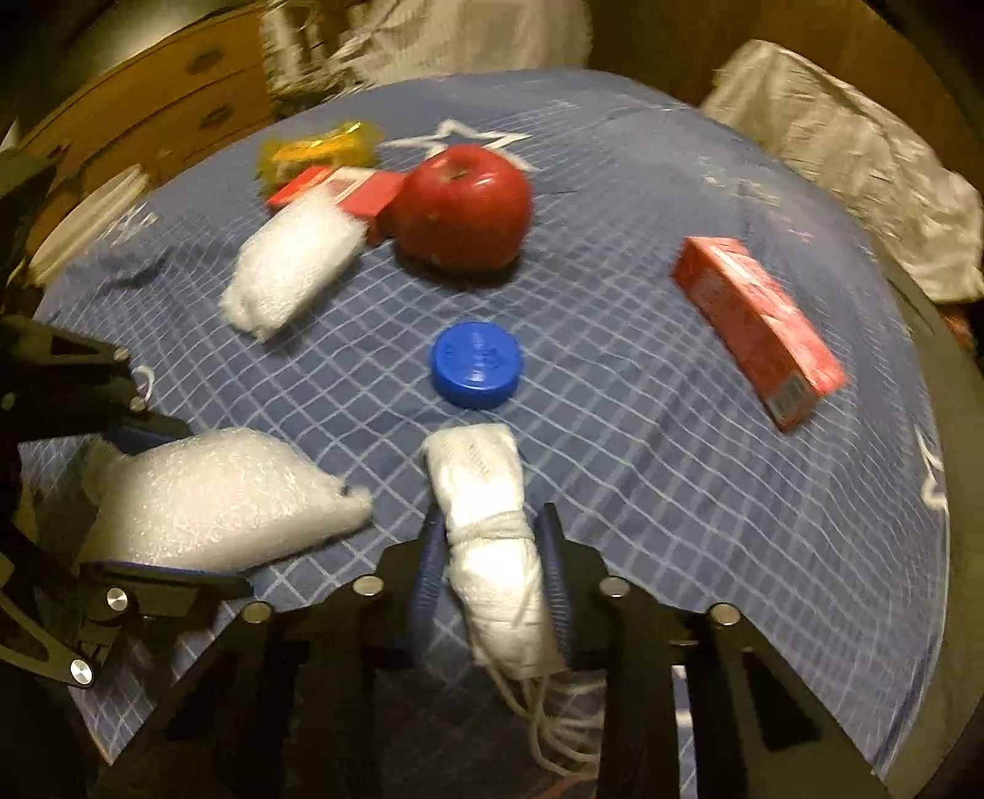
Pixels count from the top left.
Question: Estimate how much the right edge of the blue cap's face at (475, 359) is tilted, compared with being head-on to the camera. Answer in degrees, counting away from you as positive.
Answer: 5

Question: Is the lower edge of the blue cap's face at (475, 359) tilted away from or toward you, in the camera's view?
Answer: Toward me

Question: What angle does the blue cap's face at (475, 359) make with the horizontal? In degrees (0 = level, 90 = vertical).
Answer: 2 degrees

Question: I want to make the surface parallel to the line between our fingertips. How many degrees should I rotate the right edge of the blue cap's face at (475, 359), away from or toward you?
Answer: Turn it 6 degrees toward me

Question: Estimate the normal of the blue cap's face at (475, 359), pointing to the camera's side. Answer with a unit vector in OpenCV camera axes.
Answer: x=0.11, y=-0.49, z=-0.86

